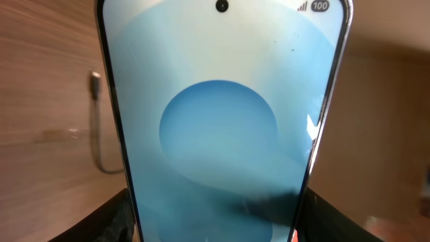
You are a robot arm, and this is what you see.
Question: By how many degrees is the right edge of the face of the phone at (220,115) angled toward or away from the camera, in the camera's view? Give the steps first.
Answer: Normal (right, down, forward): (-0.04, 0.36, -0.93)
Result: 1 deg toward

